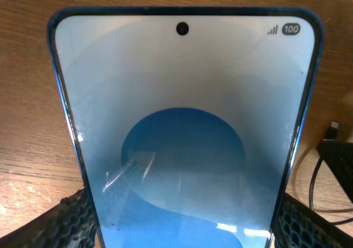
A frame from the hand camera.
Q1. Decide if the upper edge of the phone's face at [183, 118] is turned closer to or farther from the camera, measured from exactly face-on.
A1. Closer to the camera

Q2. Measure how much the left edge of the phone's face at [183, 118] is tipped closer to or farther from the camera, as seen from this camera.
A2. Farther from the camera by 4 deg

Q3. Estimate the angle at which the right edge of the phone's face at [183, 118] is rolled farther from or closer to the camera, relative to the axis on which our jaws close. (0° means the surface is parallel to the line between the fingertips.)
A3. Closer to the camera by 2 deg

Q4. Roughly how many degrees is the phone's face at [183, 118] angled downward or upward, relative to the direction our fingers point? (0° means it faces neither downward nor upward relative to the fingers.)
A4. Upward by 1 deg

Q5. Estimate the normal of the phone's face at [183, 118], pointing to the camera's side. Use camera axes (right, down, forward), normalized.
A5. x=-0.09, y=0.43, z=-0.90

